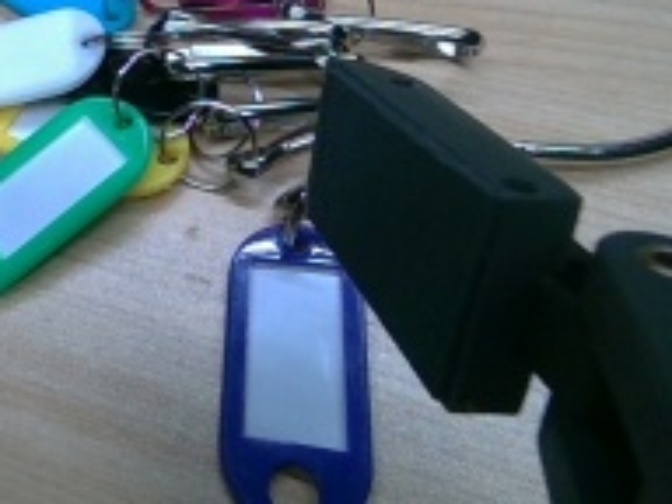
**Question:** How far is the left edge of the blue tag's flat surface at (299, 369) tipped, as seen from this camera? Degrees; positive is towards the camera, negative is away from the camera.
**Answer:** 7

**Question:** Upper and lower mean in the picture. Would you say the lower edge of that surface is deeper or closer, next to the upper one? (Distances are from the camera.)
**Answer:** closer

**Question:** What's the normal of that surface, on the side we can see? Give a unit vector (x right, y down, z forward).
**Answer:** (0.15, -0.43, -0.89)

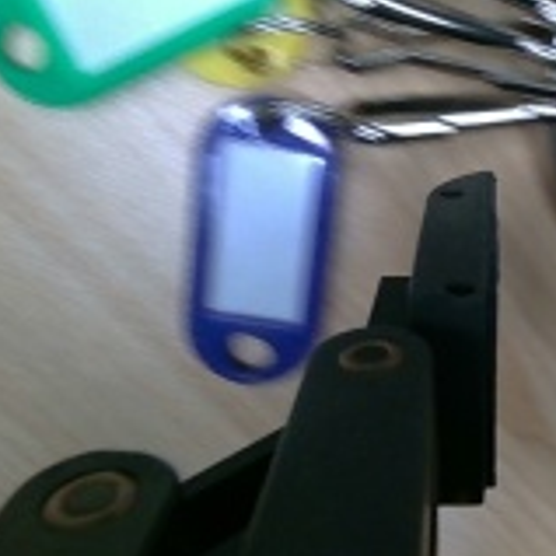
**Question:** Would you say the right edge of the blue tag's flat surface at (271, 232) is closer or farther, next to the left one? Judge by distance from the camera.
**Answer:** closer

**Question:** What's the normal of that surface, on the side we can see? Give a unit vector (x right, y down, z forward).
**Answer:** (-0.13, 0.39, -0.91)

